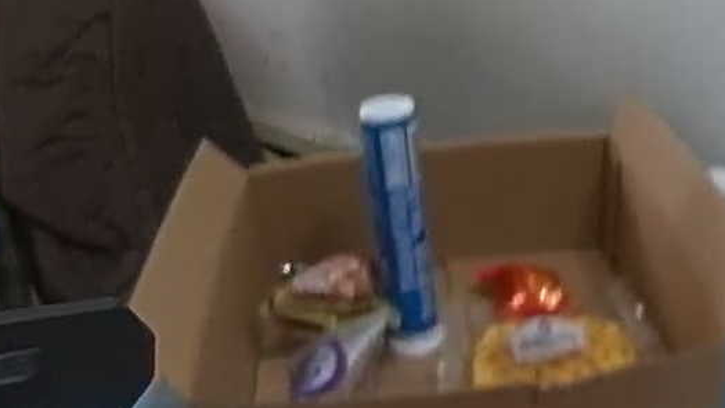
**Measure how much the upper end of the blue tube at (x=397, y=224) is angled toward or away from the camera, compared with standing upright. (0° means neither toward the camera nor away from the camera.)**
0 degrees

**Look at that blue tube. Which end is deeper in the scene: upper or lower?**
lower

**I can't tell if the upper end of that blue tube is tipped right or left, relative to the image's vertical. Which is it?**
left

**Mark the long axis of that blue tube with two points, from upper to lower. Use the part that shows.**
(x=380, y=95) and (x=418, y=352)

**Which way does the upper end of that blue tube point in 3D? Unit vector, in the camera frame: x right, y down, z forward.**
(-0.15, -0.90, -0.42)

